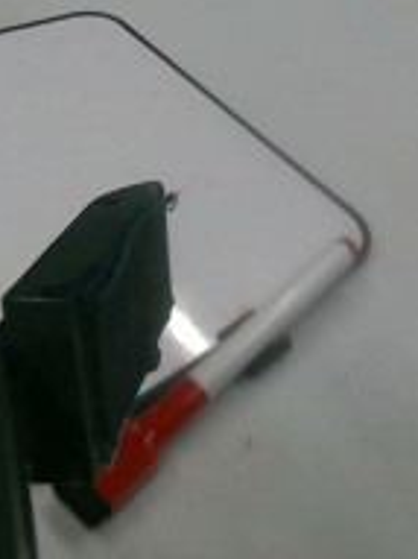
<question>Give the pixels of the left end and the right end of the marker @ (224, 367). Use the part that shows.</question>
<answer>(74, 509) and (354, 243)</answer>
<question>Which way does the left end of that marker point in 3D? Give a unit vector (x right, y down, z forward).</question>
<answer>x=-0.67, y=0.53, z=-0.51</answer>
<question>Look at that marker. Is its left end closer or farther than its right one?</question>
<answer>Closer.</answer>
